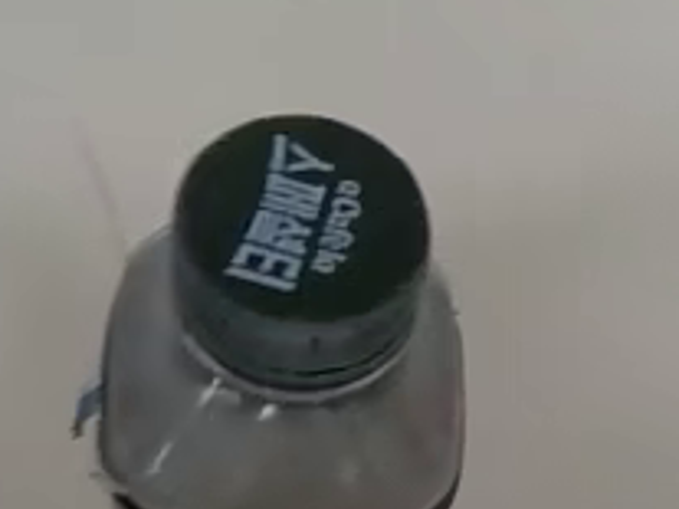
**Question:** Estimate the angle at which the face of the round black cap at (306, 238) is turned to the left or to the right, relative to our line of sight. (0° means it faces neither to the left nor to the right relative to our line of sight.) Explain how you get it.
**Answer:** Normal (right, down, forward): (0.09, -0.58, -0.81)
Result: 5 deg right

